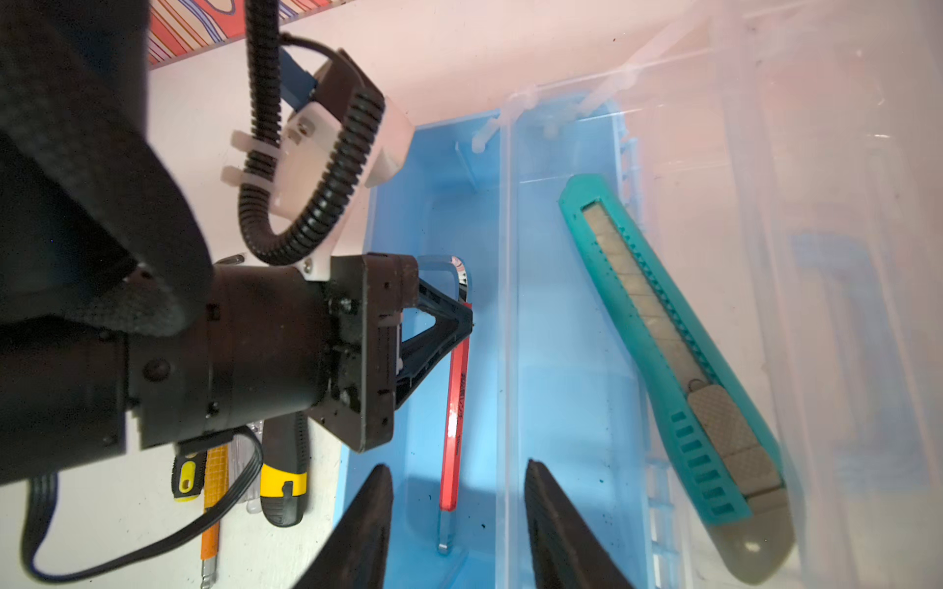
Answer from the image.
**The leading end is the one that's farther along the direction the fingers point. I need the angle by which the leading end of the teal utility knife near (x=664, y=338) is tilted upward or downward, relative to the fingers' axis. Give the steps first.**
Ends: upper (x=574, y=175); lower (x=799, y=581)
Axis, lower to upper (right, down, forward): (-0.33, -0.88, 0.35)
Fingers: (-0.06, -0.45, 0.89)
Result: up by 40 degrees

